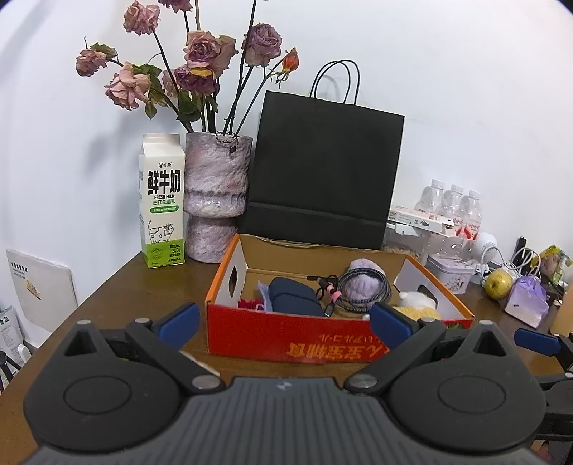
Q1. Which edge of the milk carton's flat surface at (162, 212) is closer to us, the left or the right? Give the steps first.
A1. Normal (right, down, forward): (0.61, 0.30, -0.74)
Result: Left

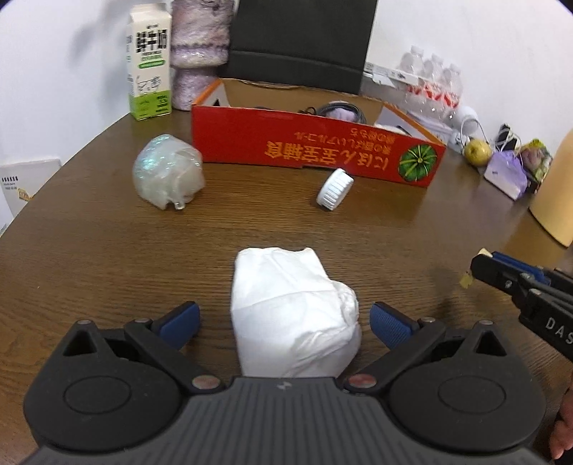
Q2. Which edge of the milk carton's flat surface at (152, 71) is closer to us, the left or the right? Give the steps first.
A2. Normal (right, down, forward): (0.65, 0.55, -0.53)
Result: Left

